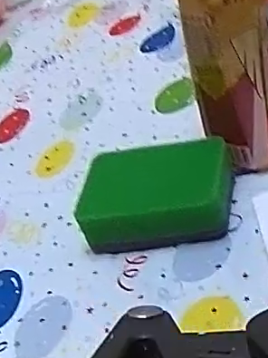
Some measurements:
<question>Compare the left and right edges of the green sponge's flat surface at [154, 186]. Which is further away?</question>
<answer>Left.</answer>
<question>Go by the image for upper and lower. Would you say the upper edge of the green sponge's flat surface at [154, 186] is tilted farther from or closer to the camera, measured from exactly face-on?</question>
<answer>Farther.</answer>
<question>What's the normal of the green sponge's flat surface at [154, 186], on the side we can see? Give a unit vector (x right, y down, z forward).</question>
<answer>x=-0.35, y=-0.74, z=-0.58</answer>
